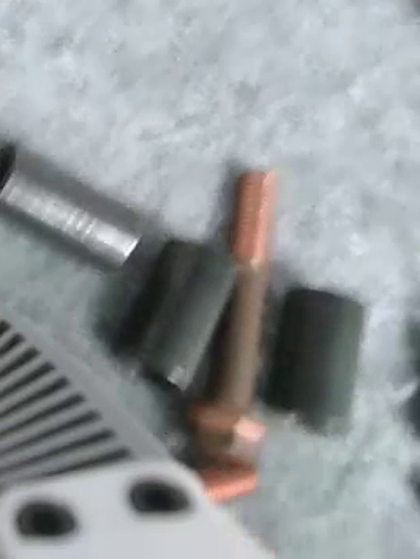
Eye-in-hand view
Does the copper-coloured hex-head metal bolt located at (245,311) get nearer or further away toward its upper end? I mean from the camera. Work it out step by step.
Ends: upper (264,170); lower (225,457)
Axis, lower to upper (right, down, forward): (0.16, -0.88, 0.44)
Result: Further away

